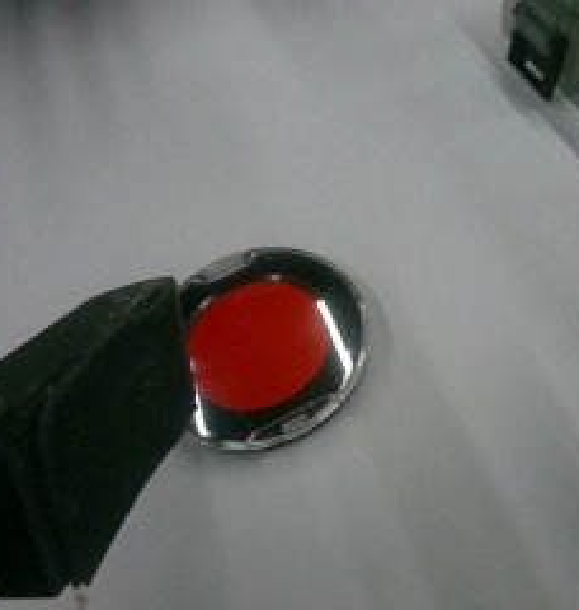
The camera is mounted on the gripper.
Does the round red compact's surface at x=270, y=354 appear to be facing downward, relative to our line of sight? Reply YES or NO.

NO

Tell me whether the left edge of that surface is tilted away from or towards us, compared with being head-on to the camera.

away

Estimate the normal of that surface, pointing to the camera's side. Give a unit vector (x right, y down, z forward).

(-0.24, -0.52, -0.82)

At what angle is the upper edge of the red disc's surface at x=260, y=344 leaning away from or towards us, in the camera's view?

away by 29 degrees

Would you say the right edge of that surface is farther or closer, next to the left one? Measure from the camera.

closer

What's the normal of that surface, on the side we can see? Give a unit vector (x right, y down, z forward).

(-0.24, -0.52, -0.82)

